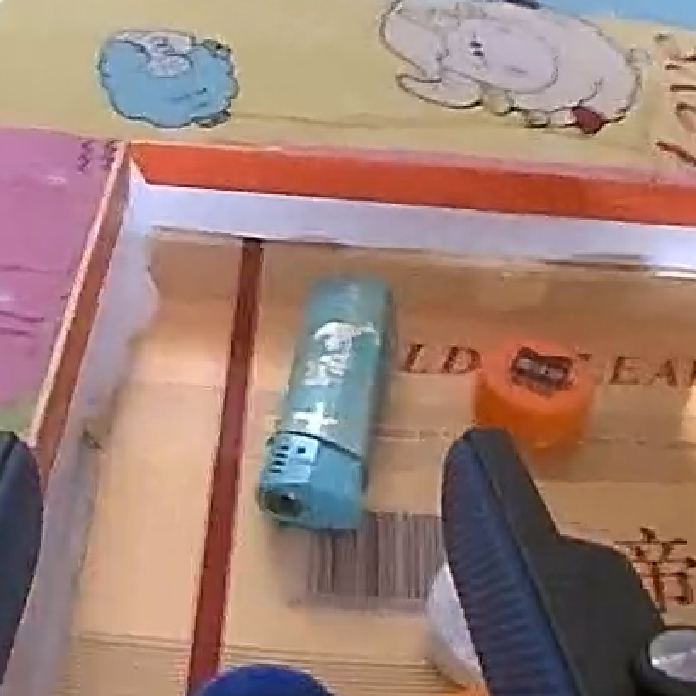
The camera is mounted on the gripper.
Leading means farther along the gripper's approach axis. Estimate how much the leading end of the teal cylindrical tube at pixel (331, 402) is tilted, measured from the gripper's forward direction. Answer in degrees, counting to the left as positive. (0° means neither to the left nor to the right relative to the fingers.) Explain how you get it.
Ends: upper (357, 276); lower (305, 528)
Axis, lower to upper (right, down, forward): [0.12, -0.63, 0.76]
Fingers: [-0.10, -0.41, 0.91]
Result: -12
